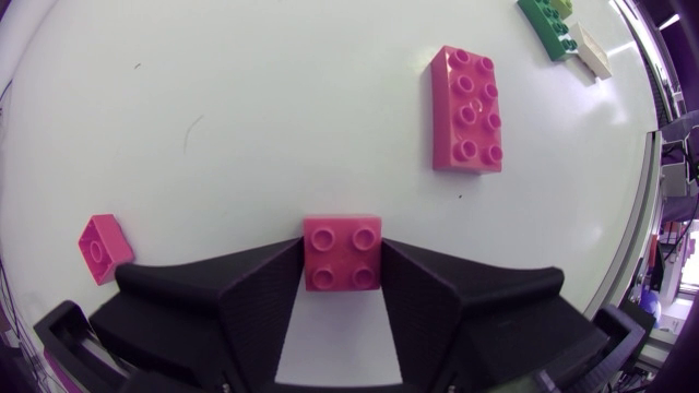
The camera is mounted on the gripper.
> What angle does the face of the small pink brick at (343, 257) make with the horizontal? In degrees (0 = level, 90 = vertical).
2 degrees
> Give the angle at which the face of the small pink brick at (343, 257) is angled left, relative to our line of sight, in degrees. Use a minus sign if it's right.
-2
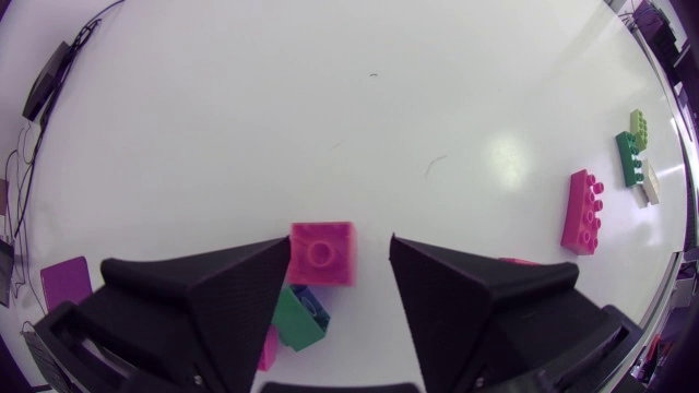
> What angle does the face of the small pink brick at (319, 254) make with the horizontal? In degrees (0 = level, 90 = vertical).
4 degrees
